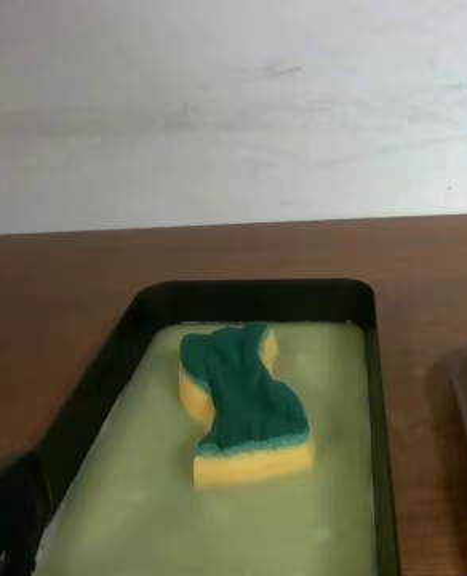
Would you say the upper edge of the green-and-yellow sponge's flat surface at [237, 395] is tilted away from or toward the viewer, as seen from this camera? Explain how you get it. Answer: Normal (right, down, forward): x=-0.13, y=-0.85, z=-0.52
Result: Away from the viewer.
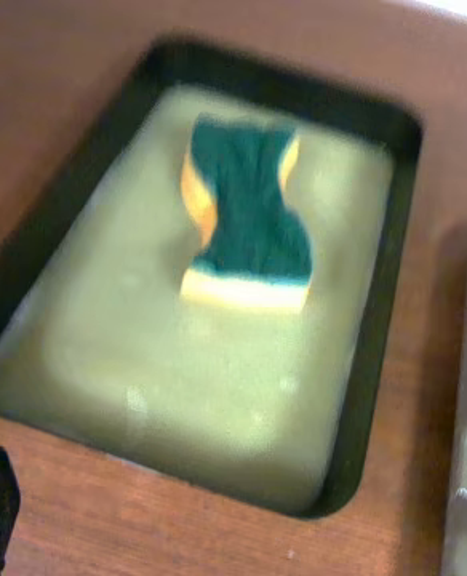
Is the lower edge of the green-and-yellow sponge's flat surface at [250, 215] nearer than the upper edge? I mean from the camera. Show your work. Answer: Normal (right, down, forward): x=0.08, y=-0.50, z=-0.86
Result: Yes.
